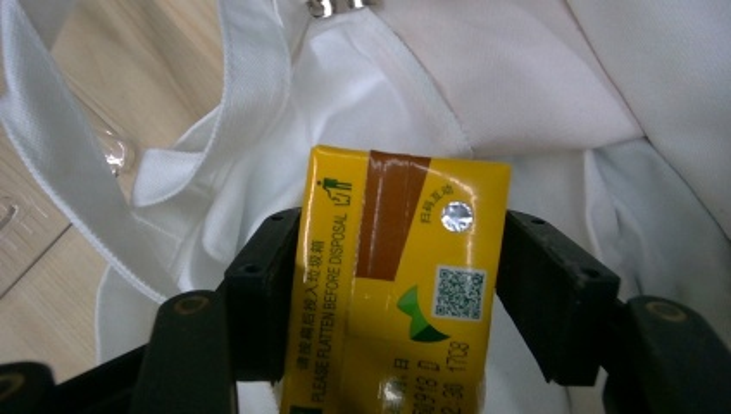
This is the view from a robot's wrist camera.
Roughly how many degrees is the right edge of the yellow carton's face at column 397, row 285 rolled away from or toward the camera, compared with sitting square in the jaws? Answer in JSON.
{"direction": "toward", "degrees": 4}
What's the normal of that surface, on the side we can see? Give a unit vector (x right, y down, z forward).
[-0.07, 0.04, -1.00]
